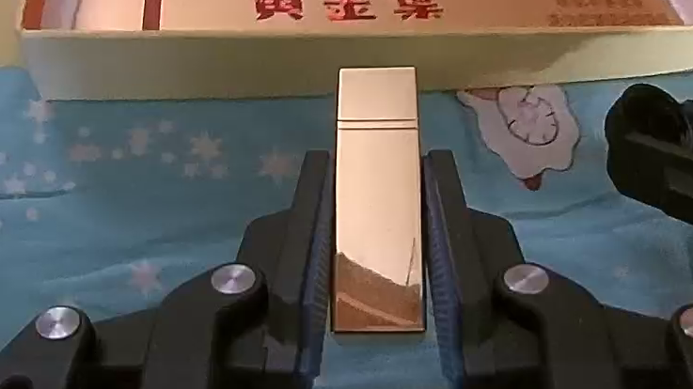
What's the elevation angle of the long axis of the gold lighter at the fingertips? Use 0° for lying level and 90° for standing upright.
10 degrees.
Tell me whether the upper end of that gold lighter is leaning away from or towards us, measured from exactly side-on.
Away.
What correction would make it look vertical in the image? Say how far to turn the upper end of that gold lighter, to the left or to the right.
Turn it 2 degrees right.
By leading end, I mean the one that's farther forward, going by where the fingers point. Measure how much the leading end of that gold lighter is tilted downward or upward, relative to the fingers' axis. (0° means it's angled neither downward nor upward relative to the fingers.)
41 degrees up.
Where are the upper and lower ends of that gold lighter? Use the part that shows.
373,68 and 382,333
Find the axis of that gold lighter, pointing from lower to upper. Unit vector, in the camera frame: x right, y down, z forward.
x=-0.01, y=-0.96, z=0.28
